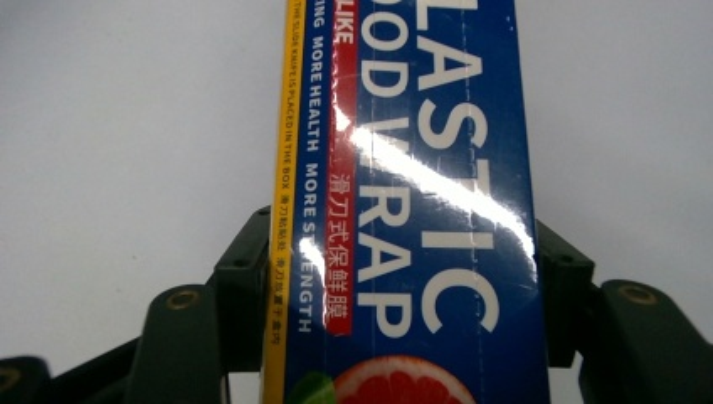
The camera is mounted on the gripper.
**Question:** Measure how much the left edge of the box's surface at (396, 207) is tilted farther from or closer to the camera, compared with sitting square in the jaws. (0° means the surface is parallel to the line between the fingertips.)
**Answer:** 1° farther from the camera.

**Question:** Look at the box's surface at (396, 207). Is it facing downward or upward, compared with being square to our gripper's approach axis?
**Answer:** Upward.

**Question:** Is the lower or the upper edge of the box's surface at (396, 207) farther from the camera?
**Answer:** The upper edge.

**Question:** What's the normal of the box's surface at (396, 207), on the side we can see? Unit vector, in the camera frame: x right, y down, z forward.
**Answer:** (-0.02, -0.21, -0.98)

